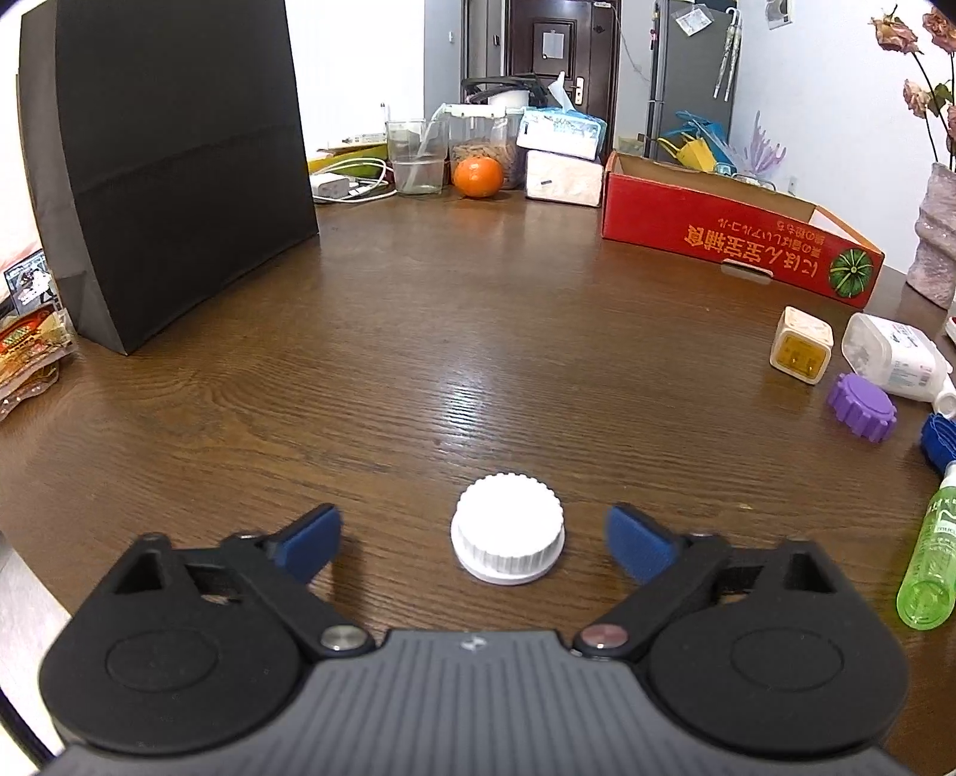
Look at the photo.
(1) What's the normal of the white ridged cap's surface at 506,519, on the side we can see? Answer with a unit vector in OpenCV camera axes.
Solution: x=0.03, y=-0.74, z=-0.67
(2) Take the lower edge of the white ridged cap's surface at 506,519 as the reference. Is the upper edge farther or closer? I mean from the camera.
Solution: farther
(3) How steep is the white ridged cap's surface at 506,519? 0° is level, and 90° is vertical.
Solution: 4°
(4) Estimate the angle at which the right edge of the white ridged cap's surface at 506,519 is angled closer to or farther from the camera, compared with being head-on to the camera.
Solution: 5° farther from the camera
